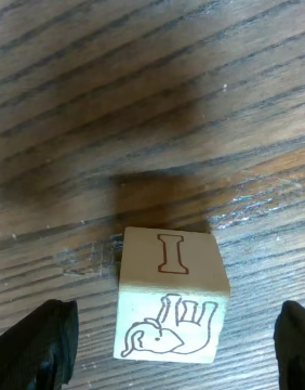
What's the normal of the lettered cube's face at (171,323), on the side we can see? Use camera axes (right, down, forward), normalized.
[-0.02, 0.35, -0.94]
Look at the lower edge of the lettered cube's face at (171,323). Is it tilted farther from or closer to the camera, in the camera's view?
Farther
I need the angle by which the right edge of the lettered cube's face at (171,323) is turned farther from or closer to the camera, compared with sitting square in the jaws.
Farther by 1 degree
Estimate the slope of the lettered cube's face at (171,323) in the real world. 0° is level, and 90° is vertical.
3 degrees
